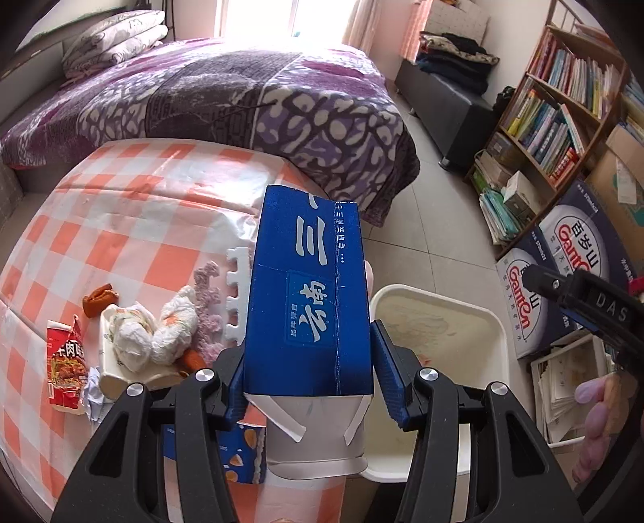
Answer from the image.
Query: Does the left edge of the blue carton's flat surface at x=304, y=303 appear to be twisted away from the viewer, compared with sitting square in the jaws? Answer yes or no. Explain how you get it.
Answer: Normal (right, down, forward): x=0.29, y=-0.43, z=-0.86
Line between the fingertips: x=1.00, y=0.01, z=0.03
Result: No
